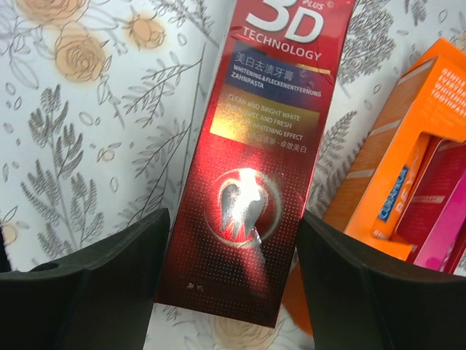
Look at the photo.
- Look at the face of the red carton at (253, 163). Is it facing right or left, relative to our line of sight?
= Right.
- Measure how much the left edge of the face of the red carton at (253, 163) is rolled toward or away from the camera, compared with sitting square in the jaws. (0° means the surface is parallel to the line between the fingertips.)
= 5 degrees toward.
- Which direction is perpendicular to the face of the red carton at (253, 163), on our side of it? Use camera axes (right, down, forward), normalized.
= (0.08, -0.09, -0.99)
